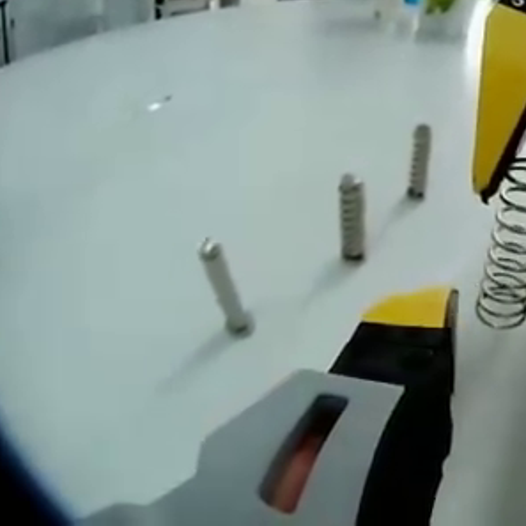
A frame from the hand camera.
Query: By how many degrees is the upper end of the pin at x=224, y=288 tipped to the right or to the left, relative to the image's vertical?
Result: 21 degrees to the left.
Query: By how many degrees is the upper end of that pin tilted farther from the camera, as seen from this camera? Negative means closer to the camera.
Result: -48
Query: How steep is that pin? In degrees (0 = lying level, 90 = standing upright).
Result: 88 degrees.
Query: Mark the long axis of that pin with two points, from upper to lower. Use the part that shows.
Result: x=207, y=239 and x=244, y=336
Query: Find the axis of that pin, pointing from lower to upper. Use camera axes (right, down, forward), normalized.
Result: (-0.14, -0.69, -0.71)
